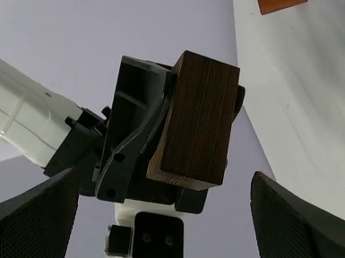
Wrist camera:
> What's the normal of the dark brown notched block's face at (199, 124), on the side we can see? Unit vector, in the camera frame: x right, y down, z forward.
[0.20, -0.21, -0.96]
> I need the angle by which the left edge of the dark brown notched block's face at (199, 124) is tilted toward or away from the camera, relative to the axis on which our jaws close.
Toward the camera by 13 deg
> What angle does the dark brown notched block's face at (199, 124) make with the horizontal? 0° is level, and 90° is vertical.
73 deg
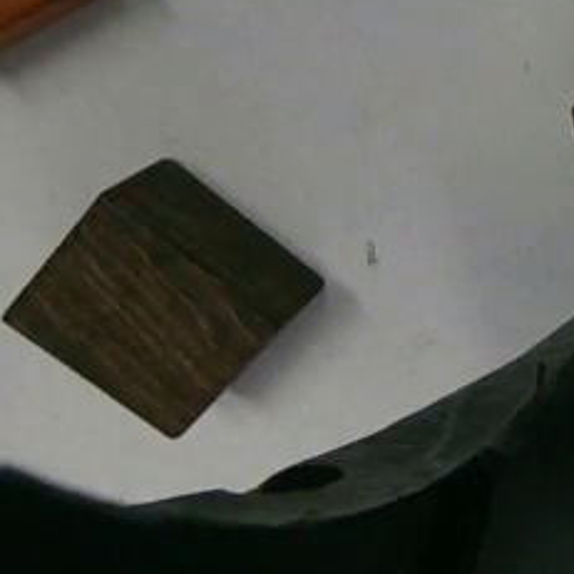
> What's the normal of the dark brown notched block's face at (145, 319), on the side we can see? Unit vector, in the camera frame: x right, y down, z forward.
[-0.43, 0.42, -0.80]
